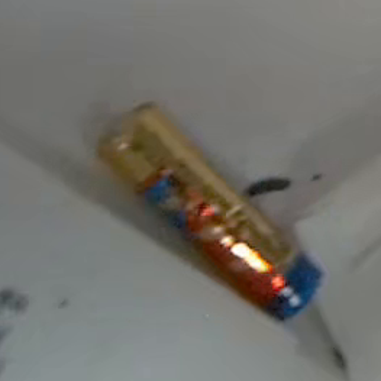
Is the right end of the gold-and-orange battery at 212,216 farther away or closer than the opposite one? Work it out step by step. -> Ends: right 304,306; left 119,123
Axis, left to right (right, down, forward): (0.69, 0.70, 0.16)
Result: farther away
